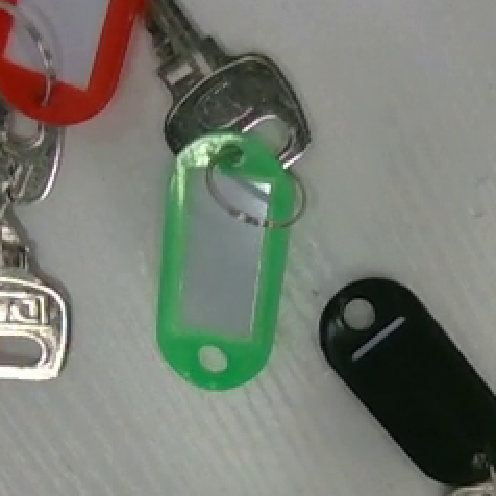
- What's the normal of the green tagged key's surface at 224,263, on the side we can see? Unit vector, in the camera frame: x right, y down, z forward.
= [-0.18, 0.17, -0.97]
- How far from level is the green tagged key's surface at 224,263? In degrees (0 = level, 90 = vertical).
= 2°.
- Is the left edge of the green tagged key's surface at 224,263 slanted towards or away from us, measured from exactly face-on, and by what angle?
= 12° away.
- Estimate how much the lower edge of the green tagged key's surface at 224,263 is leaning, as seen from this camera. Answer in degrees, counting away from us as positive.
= 11
